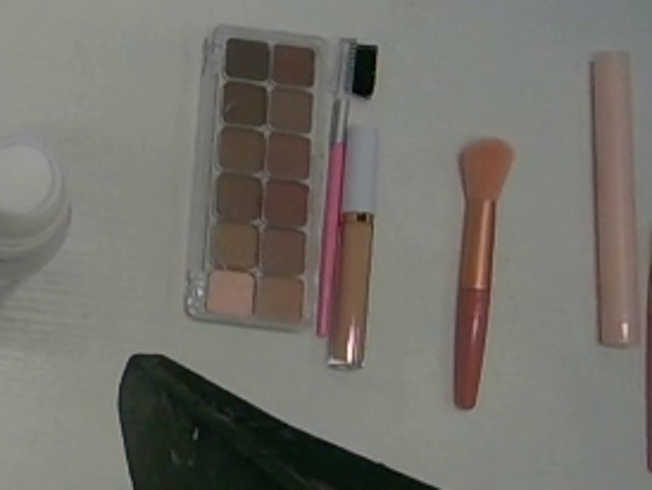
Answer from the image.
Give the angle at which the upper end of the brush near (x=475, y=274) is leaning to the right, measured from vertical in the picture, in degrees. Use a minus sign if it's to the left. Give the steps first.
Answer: Ends: upper (x=487, y=139); lower (x=463, y=408)
Result: 5
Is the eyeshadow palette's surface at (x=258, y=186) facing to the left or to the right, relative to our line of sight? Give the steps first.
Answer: Normal (right, down, forward): (0.42, -0.18, -0.89)
Result: right
